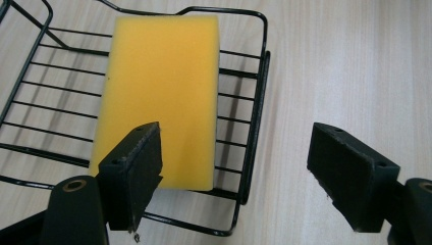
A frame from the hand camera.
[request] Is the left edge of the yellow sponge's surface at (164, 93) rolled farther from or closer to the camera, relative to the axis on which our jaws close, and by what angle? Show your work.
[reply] Normal (right, down, forward): [-0.05, -0.22, -0.97]
Line between the fingertips: [1.00, 0.00, 0.00]
Result: farther by 3 deg
